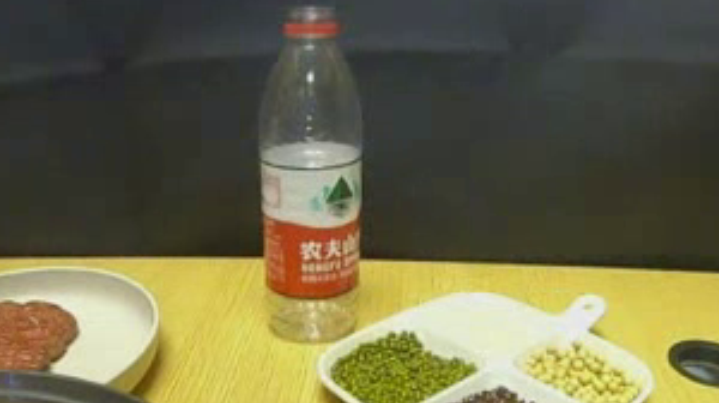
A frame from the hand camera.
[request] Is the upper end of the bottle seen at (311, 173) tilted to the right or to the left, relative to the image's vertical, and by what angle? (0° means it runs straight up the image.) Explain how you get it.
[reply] Ends: upper (309, 6); lower (312, 341)
Result: 1 degree to the left.
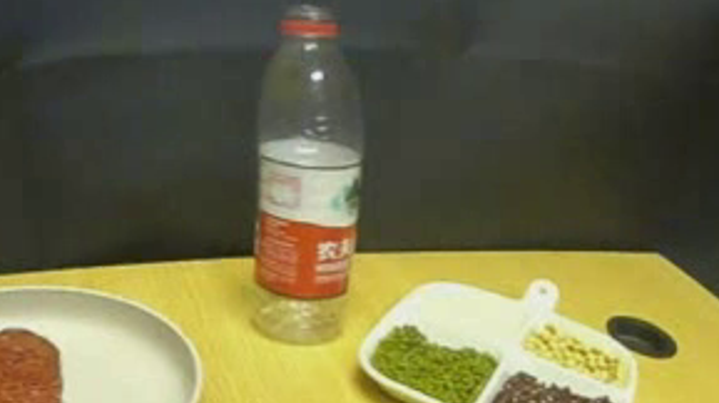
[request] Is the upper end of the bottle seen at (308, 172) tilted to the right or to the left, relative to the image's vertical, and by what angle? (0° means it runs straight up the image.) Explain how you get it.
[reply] Ends: upper (307, 5); lower (295, 341)
Result: 2 degrees to the right.
